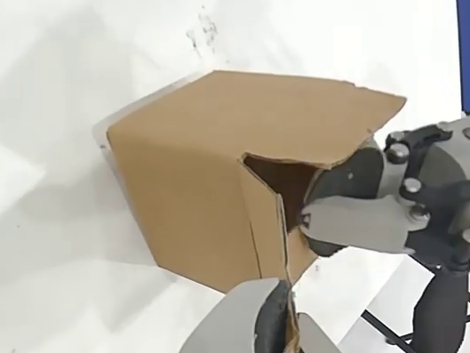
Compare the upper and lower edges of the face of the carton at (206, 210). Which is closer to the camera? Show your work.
Normal (right, down, forward): x=-0.64, y=0.38, z=-0.67
Result: upper

